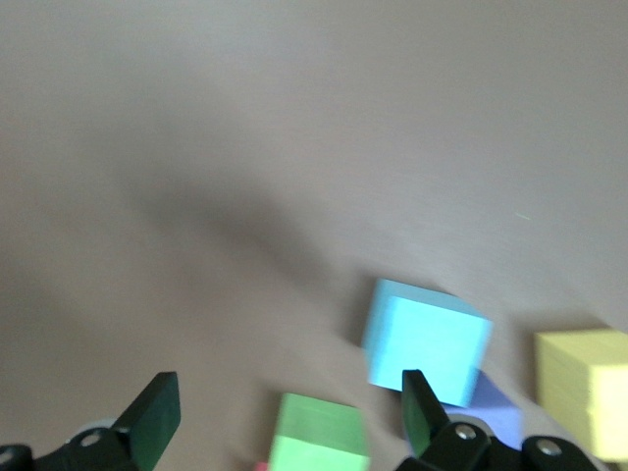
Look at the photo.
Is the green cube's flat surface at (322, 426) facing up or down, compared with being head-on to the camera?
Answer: up
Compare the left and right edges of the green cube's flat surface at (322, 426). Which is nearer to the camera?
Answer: left
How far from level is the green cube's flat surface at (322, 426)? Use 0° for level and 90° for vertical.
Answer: 88°
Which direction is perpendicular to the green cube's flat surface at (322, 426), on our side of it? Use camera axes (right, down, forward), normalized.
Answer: [0.27, -0.96, -0.11]
